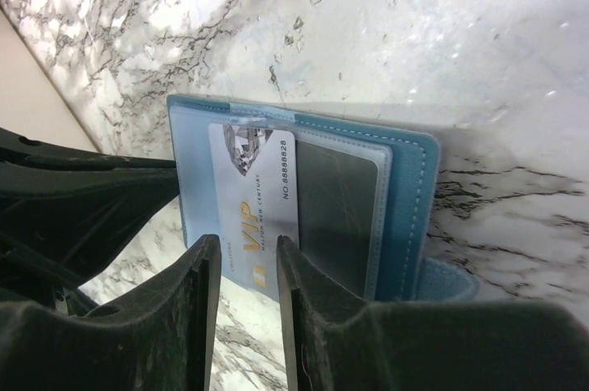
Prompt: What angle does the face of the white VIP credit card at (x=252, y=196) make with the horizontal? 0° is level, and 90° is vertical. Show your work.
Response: Normal (right, down, forward): (-0.59, 0.27, -0.76)
Up: (-0.62, 0.30, -0.73)
Result: 3 degrees

